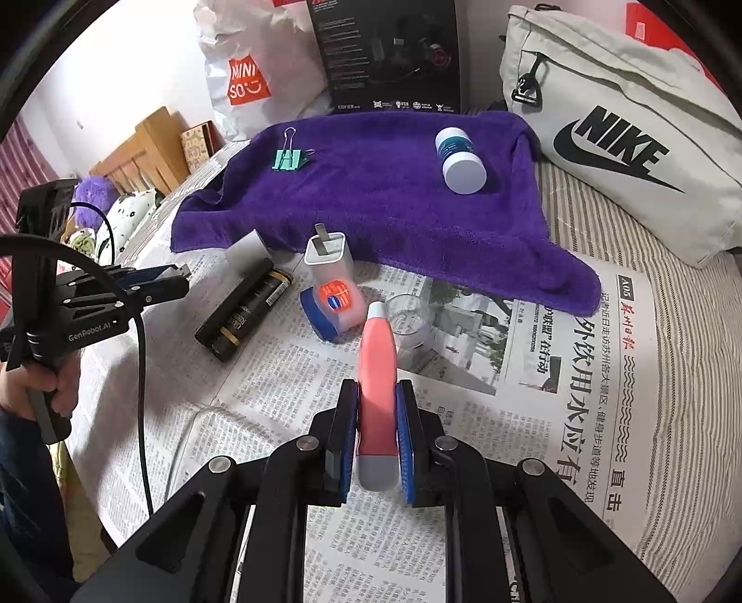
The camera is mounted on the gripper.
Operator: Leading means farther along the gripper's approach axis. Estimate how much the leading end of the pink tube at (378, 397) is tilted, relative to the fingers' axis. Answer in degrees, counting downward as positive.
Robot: -37
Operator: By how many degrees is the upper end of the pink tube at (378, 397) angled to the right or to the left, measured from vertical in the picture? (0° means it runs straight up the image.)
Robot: 0 degrees
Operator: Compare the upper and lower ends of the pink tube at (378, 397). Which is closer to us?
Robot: Lower
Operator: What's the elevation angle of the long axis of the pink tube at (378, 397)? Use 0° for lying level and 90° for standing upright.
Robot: 6 degrees
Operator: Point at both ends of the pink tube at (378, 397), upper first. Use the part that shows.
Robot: (378, 301) and (377, 491)
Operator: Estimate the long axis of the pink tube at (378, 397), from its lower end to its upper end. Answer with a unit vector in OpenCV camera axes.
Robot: [0.02, -0.76, 0.65]
